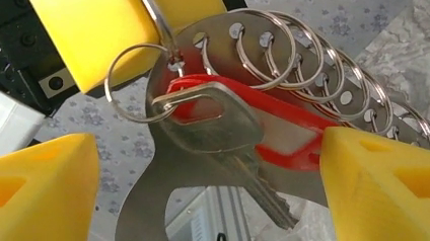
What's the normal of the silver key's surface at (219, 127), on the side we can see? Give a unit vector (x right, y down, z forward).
x=-0.12, y=0.60, z=-0.79
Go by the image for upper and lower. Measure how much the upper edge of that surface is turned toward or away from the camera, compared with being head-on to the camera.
38° toward
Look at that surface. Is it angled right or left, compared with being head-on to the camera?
Left
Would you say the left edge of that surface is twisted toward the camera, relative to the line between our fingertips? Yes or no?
No
